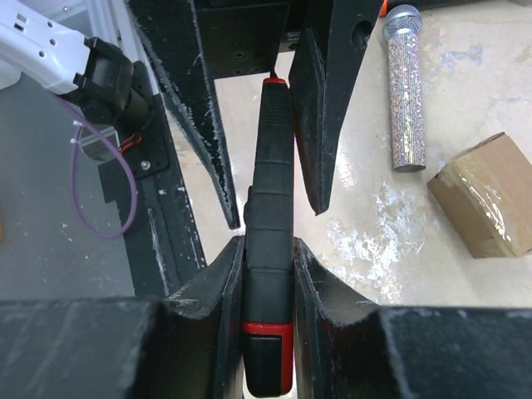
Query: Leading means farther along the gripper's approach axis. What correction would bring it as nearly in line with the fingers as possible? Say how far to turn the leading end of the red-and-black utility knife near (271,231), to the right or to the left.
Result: Turn it 2° left.
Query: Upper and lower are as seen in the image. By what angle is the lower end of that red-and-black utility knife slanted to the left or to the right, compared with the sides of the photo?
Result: 2° left.
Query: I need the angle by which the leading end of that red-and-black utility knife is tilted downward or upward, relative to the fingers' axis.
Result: 13° up.
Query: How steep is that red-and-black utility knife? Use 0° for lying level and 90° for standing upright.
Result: 15°.
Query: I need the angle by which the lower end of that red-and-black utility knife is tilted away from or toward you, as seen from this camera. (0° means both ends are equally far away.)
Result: 27° toward.
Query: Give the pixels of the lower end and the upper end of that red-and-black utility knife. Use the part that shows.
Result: (264,397) and (277,77)
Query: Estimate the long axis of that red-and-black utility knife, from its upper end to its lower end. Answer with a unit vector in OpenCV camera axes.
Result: (-0.04, 0.89, -0.46)
